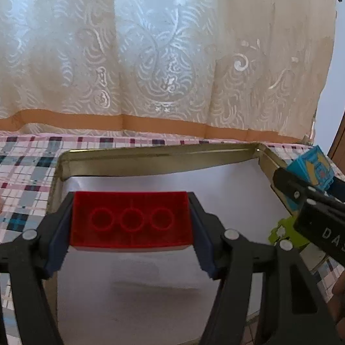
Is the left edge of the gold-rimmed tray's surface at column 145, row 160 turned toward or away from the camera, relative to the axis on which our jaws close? Toward the camera
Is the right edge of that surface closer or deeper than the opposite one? Deeper
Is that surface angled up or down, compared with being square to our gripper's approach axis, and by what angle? 8° down
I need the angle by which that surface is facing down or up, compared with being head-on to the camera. 28° down
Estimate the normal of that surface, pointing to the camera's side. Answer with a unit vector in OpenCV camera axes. [0.38, 0.51, -0.77]
